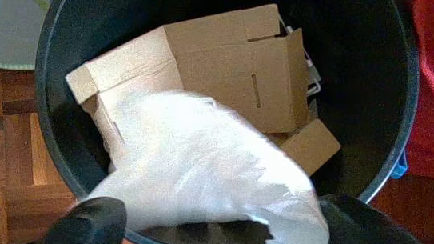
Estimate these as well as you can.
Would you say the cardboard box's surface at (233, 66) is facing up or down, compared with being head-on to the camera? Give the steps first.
Normal (right, down, forward): [-0.32, 0.49, -0.81]
Result: Down
